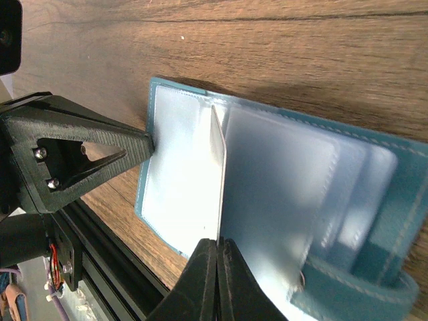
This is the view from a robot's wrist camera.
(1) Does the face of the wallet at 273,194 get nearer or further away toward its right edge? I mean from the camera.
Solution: nearer
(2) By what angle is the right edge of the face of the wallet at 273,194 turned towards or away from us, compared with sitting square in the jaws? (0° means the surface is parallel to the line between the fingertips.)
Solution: towards by 44°
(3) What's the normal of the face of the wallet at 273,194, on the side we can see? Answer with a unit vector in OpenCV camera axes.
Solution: x=-0.70, y=0.06, z=-0.71
